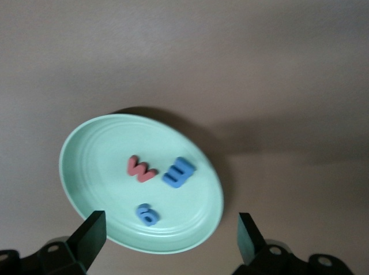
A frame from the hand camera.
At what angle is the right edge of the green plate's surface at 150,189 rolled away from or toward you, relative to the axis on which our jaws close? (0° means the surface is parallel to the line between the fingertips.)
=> Toward by 13 degrees.
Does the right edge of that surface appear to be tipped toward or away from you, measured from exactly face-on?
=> Toward.
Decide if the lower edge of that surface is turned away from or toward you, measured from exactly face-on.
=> Away.
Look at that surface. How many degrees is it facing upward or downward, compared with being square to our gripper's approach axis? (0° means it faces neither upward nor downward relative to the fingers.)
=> Down by 21 degrees.
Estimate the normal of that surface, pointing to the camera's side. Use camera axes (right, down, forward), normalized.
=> (-0.23, 0.42, -0.88)
